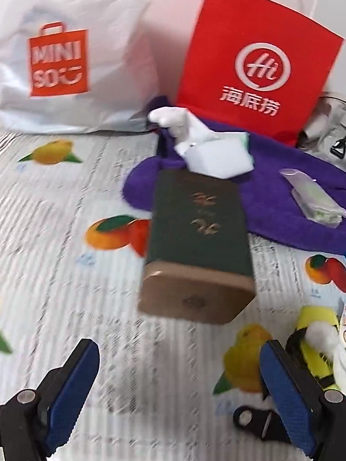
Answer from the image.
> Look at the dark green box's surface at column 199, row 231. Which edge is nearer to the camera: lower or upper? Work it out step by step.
Normal (right, down, forward): x=0.19, y=-0.66, z=-0.73
Result: the lower edge
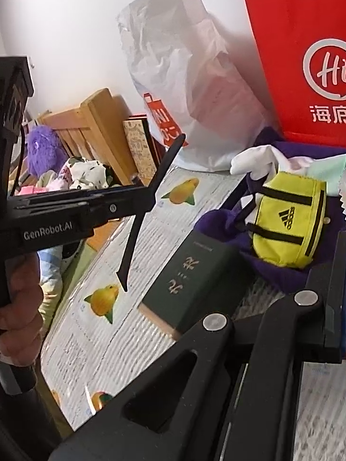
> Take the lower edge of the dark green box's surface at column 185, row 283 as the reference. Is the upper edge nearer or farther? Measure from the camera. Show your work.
Normal (right, down, forward): x=-0.52, y=-0.62, z=-0.59
Result: farther
